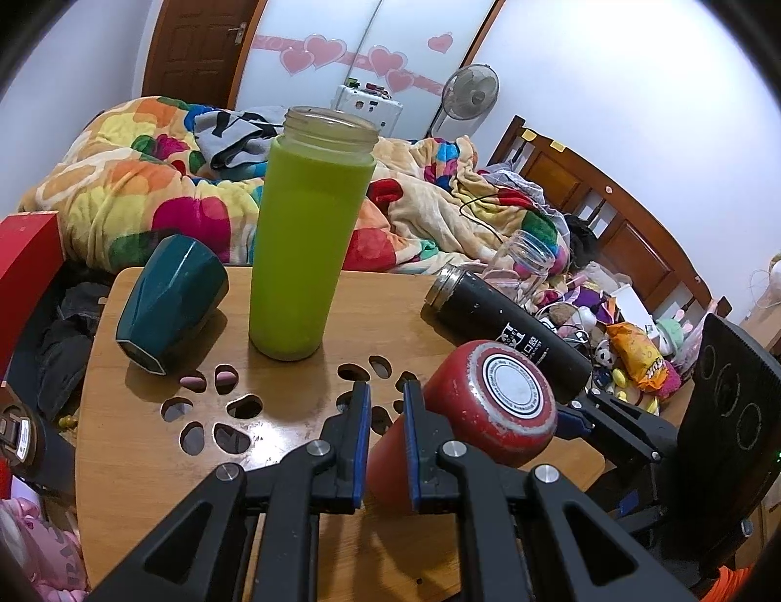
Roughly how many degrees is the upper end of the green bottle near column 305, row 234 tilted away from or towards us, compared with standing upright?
2° away from us
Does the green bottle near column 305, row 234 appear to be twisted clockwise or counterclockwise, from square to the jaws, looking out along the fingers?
clockwise
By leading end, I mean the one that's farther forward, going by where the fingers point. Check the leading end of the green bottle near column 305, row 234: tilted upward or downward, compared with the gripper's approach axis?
downward
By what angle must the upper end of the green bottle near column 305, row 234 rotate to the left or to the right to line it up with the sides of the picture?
turn it 13° to the left
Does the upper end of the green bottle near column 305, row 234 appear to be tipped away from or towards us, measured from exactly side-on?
towards us
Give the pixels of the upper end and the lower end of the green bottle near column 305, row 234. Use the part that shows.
column 340, row 112 and column 282, row 360
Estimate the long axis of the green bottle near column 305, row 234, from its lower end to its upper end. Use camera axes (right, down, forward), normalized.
(0.35, -0.73, -0.59)
